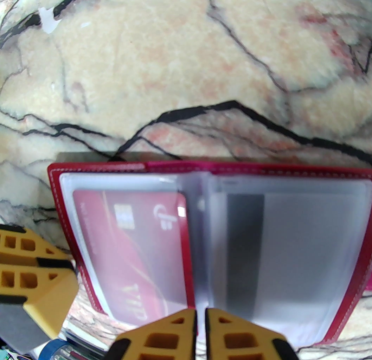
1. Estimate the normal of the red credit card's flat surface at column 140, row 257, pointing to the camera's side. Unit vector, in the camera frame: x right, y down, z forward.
(-0.28, 0.29, -0.91)
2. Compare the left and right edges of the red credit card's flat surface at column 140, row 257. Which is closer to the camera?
the right edge
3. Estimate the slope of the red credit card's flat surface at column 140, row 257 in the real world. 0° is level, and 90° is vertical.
0°
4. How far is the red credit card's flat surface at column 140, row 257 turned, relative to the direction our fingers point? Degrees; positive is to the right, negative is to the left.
-13
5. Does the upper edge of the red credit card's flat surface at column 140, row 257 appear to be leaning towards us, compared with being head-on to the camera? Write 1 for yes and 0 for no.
1
